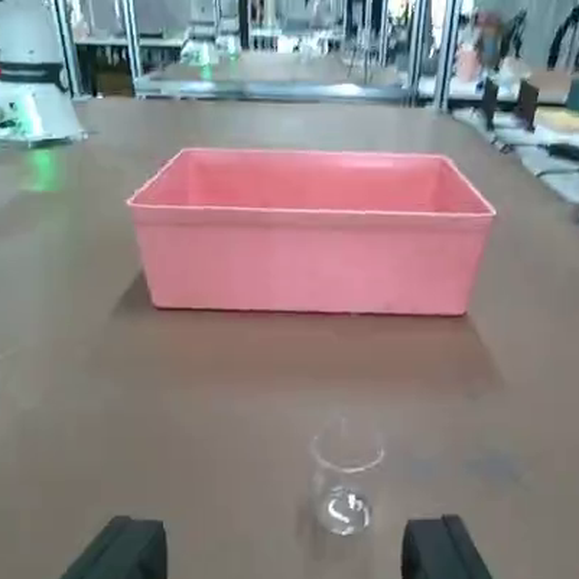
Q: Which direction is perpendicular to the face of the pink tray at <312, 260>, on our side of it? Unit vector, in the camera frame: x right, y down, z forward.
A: x=-0.04, y=0.50, z=-0.86
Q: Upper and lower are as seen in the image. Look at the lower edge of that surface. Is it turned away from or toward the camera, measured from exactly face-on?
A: away from the camera
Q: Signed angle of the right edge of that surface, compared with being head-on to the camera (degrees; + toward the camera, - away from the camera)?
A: 1
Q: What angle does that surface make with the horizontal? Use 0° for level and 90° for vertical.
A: 85 deg
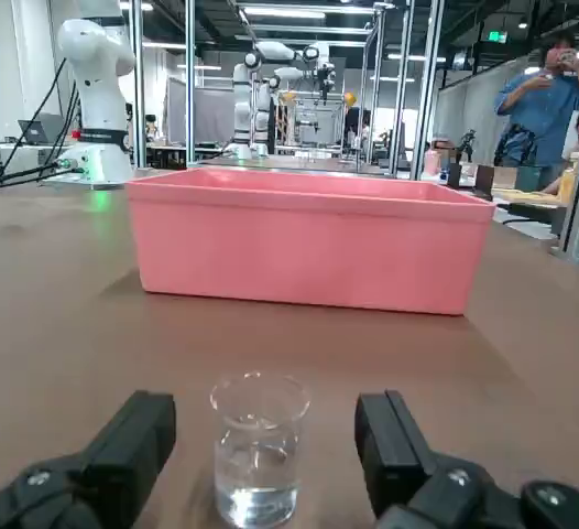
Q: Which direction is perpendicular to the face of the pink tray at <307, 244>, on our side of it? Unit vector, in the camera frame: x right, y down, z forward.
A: x=-0.08, y=0.36, z=-0.93
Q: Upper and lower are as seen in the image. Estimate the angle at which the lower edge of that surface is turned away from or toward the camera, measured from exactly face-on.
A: away from the camera by 18 deg
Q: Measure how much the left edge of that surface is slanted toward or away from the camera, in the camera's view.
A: away from the camera by 3 deg
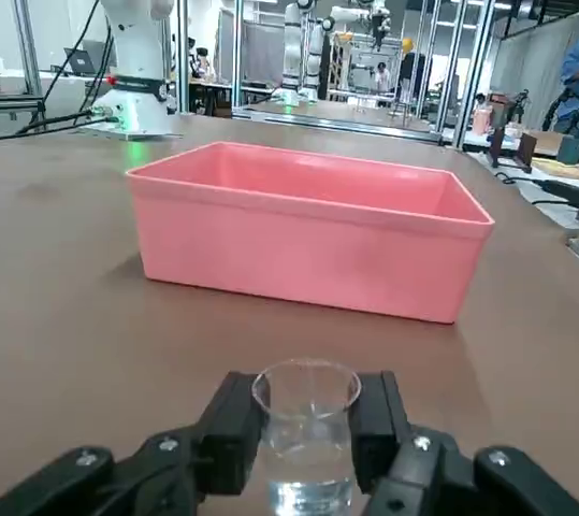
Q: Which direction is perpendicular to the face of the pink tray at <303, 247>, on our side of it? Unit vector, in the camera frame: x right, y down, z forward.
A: x=-0.20, y=0.46, z=-0.86
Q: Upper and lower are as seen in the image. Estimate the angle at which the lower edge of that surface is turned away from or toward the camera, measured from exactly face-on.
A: away from the camera by 26 deg
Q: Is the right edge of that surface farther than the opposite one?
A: nope
